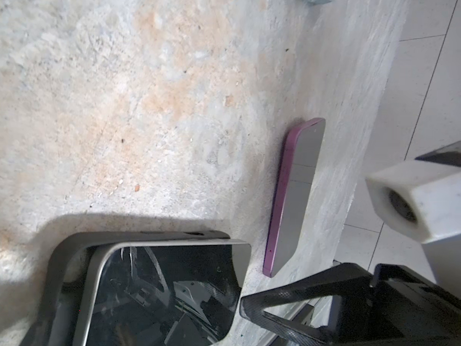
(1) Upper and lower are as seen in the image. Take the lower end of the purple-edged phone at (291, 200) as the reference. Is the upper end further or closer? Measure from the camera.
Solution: closer
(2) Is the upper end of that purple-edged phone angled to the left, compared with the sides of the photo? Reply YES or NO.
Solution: NO
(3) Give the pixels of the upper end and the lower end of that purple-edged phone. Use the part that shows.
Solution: (309, 117) and (274, 278)
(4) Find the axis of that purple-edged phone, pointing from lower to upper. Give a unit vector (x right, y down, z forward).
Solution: [0.10, -0.95, -0.29]
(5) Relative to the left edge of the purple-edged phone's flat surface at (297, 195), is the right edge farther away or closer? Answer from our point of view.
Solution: farther away
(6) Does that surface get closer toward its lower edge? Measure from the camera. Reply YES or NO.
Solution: NO
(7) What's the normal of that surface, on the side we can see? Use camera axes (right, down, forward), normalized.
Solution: [0.88, 0.22, -0.42]
